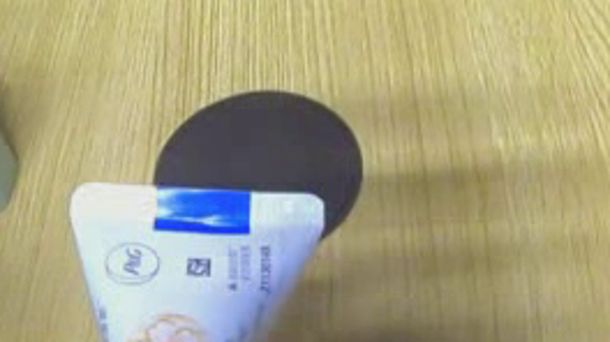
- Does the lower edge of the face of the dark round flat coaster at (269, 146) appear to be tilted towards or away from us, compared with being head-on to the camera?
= Towards.
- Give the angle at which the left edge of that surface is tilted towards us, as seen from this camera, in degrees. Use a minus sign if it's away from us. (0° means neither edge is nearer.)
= -8
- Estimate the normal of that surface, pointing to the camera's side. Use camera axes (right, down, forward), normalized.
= x=-0.08, y=-0.54, z=-0.84
